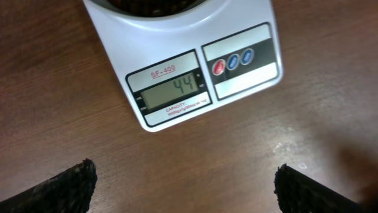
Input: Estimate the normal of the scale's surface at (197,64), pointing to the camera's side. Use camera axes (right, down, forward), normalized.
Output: (0.15, 0.29, -0.95)
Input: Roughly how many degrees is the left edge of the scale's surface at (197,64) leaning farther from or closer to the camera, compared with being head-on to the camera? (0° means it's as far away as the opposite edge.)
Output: 11 degrees closer
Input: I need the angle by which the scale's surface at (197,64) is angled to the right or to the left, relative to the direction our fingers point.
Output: 9 degrees right
